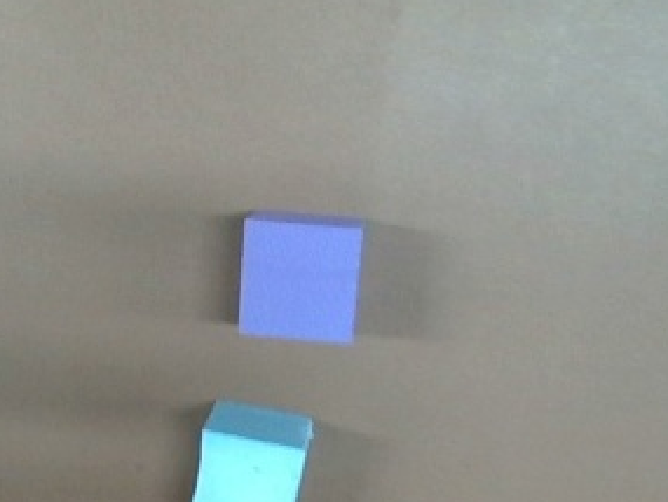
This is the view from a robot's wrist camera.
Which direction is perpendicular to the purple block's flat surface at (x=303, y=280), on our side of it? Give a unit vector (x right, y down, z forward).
x=-0.07, y=0.17, z=-0.98
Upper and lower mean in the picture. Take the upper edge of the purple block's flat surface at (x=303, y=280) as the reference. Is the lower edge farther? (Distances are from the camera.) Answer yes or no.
Yes.
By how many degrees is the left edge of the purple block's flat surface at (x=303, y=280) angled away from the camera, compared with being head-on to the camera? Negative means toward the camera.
6
